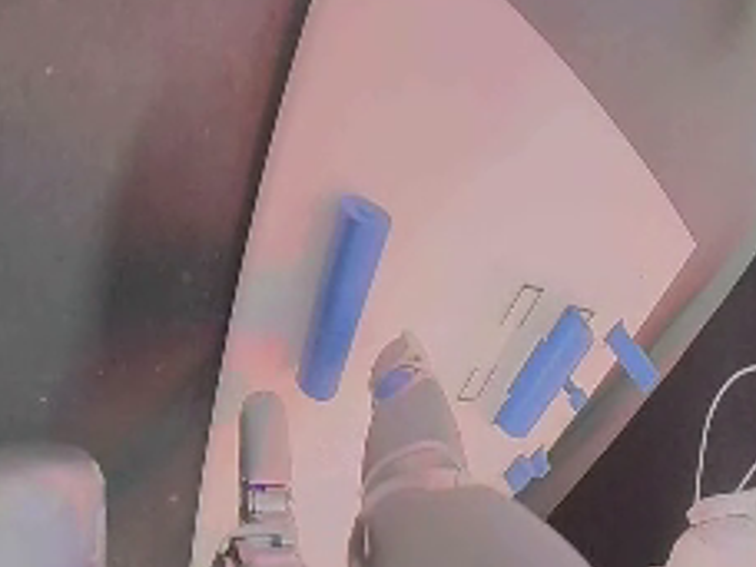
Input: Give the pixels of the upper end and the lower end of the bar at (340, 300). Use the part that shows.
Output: (370, 202) and (312, 398)
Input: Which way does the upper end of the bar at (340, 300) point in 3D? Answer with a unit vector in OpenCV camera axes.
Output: [0.35, -0.84, -0.42]
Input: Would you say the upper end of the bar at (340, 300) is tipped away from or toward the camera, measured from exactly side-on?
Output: toward
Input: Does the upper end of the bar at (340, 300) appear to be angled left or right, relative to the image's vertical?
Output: right
